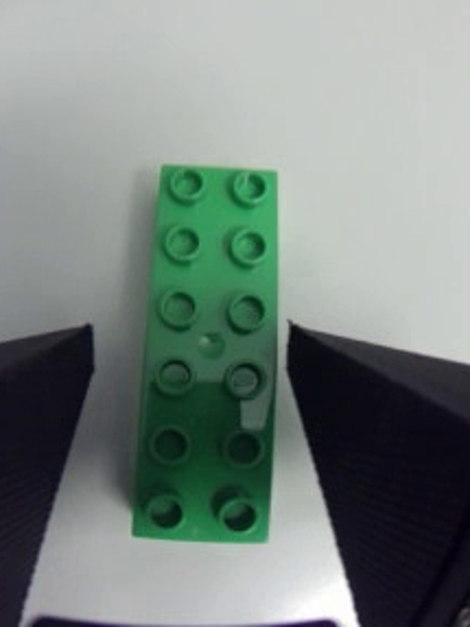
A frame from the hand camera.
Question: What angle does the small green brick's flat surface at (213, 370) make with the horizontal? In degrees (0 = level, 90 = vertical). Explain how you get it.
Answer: Normal (right, down, forward): x=0.06, y=-0.20, z=-0.98
Up: x=0.08, y=-0.20, z=-0.98
Result: 1 degree

